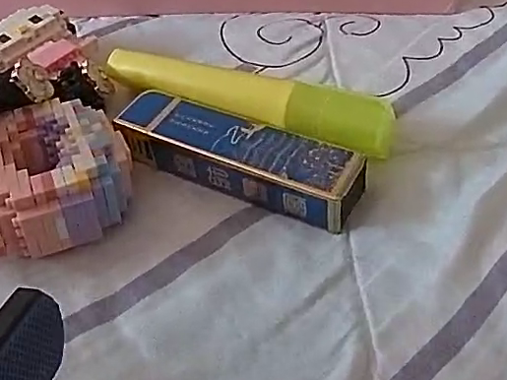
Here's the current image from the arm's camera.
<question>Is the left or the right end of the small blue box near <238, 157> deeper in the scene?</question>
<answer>left</answer>
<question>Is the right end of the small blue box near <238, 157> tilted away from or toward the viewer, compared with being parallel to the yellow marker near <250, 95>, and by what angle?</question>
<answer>toward by 1 deg</answer>
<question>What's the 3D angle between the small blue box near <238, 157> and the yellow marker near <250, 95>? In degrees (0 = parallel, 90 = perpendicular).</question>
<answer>4 deg</answer>
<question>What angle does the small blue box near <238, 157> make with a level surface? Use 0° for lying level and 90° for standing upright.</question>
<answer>1 deg</answer>
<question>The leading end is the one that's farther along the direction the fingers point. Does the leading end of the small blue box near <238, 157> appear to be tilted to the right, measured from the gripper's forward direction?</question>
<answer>no</answer>
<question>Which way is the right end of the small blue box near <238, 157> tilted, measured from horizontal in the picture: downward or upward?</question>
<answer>down</answer>
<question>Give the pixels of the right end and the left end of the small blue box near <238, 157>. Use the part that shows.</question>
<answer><360, 201> and <118, 111></answer>
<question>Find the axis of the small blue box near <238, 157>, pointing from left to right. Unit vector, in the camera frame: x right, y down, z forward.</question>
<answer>x=0.85, y=0.33, z=-0.41</answer>
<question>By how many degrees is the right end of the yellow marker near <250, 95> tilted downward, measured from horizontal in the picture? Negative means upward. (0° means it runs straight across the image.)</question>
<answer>14</answer>
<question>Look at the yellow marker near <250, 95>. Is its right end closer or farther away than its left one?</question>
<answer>closer</answer>
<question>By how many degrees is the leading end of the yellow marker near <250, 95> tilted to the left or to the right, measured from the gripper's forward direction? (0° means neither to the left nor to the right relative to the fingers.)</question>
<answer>left by 67 deg</answer>
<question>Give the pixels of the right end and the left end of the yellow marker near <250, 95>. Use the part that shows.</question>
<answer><394, 131> and <106, 60></answer>
